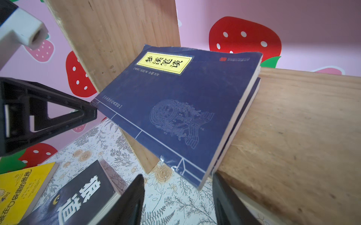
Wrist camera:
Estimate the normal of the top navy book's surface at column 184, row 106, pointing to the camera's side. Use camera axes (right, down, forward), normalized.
(-0.32, -0.57, -0.76)
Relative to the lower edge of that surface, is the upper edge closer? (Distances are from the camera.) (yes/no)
no
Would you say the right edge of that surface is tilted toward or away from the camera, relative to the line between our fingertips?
toward
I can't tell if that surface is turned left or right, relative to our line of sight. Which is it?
left
